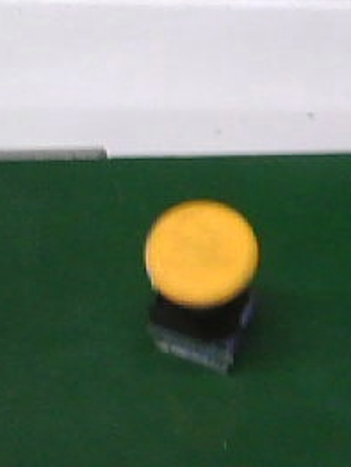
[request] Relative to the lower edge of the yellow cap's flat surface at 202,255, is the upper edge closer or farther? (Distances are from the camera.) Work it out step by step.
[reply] Normal (right, down, forward): [-0.07, -0.37, -0.92]
Result: farther
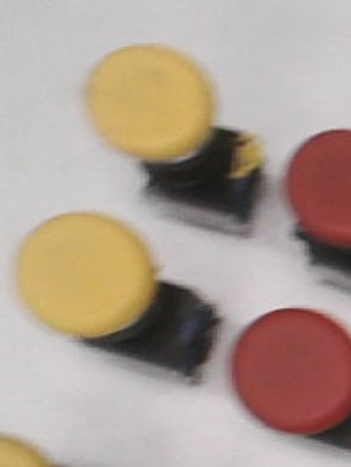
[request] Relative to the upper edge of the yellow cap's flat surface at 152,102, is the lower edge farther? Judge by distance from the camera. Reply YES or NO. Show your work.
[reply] Normal (right, down, forward): [-0.26, -0.31, -0.91]
Result: NO
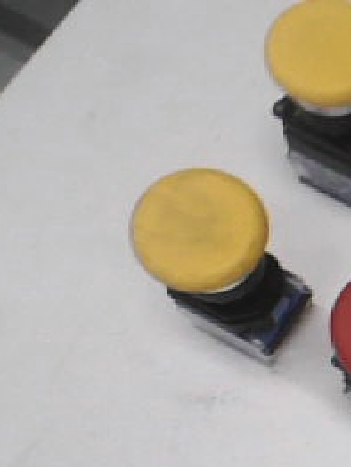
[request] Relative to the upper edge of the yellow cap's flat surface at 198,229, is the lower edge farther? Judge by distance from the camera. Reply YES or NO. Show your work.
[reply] Normal (right, down, forward): [-0.25, -0.43, -0.87]
Result: NO
